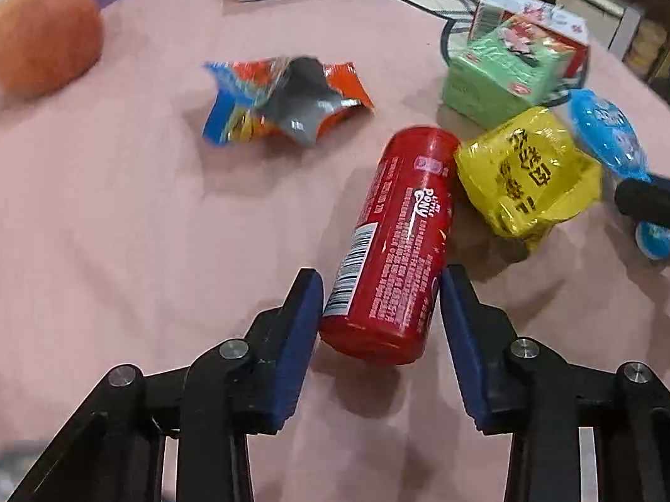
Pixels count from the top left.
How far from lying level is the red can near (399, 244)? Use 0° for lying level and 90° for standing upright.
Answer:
2 degrees
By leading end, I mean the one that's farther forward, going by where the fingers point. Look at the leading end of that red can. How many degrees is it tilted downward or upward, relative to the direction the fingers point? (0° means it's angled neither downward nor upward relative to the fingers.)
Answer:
37 degrees up
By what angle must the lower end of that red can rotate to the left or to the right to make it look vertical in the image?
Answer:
turn it 14 degrees right
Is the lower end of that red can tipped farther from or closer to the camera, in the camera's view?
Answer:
closer
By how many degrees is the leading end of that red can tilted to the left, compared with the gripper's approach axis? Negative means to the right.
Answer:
-17
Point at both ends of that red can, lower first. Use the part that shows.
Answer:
(368, 362) and (428, 125)
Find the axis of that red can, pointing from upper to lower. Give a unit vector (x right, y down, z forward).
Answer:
(-0.30, 0.86, -0.42)
